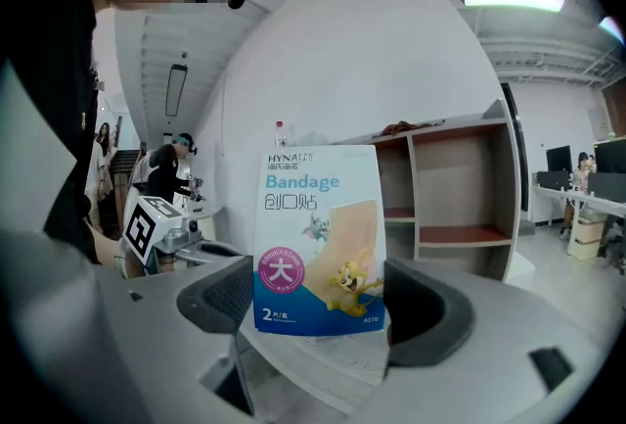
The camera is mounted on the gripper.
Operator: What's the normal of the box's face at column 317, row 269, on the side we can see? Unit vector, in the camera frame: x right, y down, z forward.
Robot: [0.10, -0.13, -0.99]
